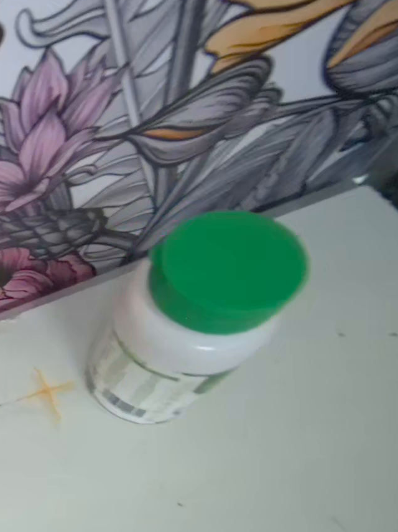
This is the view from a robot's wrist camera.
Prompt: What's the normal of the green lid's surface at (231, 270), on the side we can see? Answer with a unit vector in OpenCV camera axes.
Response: (0.31, -0.54, -0.78)

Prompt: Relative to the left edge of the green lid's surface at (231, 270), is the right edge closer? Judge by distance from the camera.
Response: Nope

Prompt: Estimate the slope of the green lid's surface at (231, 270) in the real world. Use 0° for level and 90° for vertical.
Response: 2°

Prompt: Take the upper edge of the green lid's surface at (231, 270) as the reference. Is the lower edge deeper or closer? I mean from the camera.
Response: Closer

